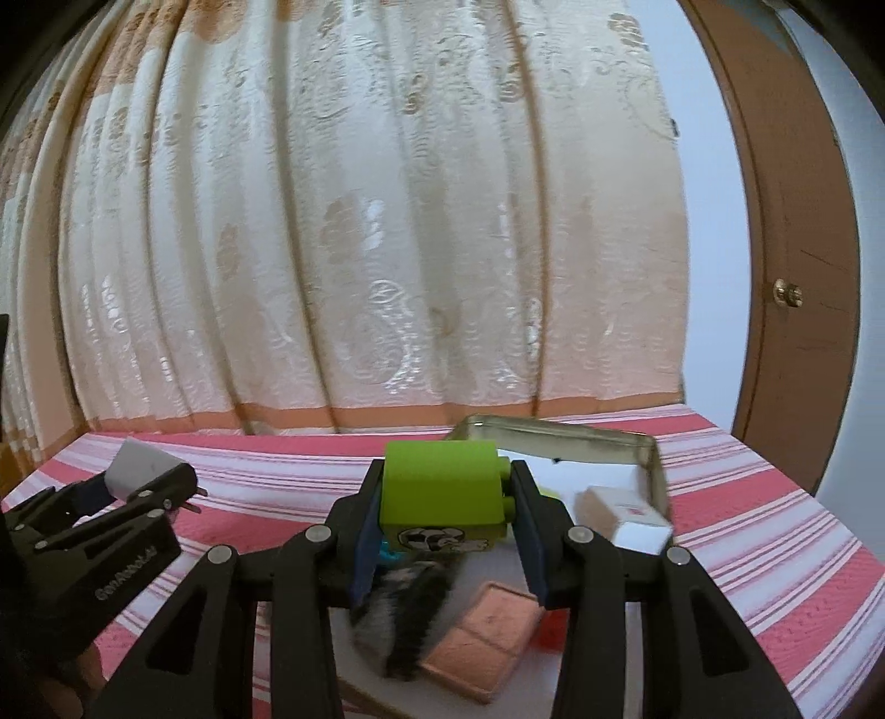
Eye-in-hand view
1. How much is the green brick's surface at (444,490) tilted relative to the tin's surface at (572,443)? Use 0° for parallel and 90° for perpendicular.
54°.
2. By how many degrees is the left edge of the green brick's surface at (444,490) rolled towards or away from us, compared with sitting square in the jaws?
0°.
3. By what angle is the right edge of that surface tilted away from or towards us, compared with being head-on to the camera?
0°.
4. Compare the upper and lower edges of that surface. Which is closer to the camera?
The lower edge.
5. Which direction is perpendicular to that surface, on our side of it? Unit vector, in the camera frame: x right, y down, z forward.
(0.00, -0.70, -0.71)
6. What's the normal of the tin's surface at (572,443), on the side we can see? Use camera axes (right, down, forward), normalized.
(-0.44, 0.07, -0.90)
